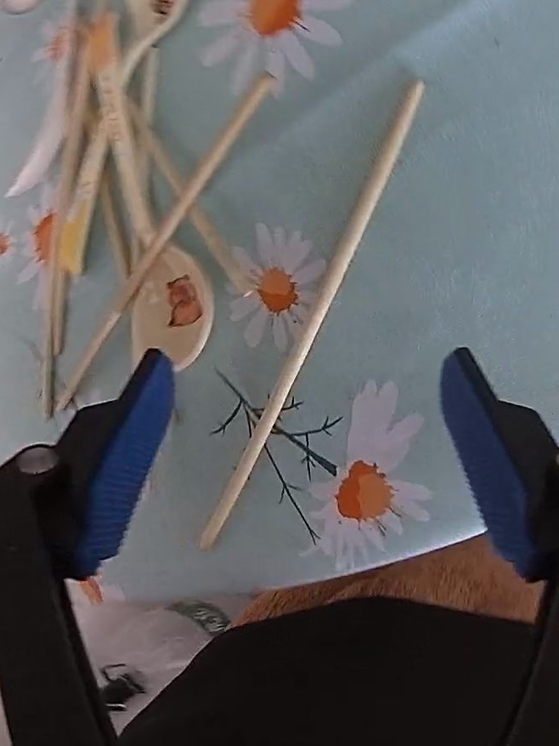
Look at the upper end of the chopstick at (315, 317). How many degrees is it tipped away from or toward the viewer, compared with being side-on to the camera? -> Toward the viewer by 22°
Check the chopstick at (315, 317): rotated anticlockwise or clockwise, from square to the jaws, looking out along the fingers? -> Clockwise
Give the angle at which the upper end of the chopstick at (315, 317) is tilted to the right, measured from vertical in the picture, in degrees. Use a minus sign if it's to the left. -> 25
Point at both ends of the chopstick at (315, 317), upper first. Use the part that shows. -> (419, 80) and (203, 549)
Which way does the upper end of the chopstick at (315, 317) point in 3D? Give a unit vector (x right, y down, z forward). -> x=0.38, y=-0.83, z=-0.41
